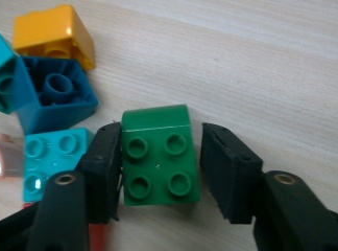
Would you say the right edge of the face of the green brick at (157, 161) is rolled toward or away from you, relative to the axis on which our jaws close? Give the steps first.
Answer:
Normal (right, down, forward): [-0.05, -0.13, -0.99]
Line between the fingertips: [0.99, 0.01, 0.12]
Result: Toward.
